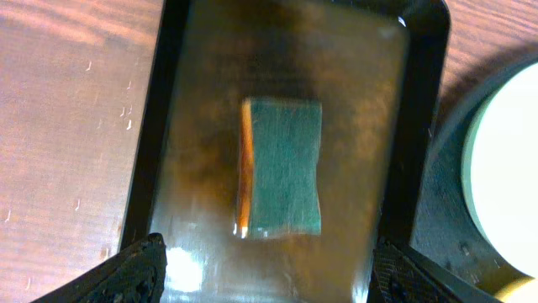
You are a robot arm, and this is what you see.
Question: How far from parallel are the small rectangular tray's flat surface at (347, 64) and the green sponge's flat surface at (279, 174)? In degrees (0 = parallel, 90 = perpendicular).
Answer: 1°.

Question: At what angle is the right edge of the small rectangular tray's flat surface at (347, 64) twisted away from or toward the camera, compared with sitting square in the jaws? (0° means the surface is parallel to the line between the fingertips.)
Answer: Away from the camera by 10°.

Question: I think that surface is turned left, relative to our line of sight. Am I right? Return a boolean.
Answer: False

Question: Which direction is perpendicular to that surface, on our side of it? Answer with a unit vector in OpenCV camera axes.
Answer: x=0.17, y=0.03, z=-0.98

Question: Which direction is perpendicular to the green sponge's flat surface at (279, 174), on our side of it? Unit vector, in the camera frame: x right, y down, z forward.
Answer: x=0.15, y=0.02, z=-0.99

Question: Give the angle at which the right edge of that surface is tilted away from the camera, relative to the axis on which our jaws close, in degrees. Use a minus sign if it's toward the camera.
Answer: 9

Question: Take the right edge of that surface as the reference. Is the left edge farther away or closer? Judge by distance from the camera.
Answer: Closer.

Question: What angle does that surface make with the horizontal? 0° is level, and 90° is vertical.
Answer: 1°.

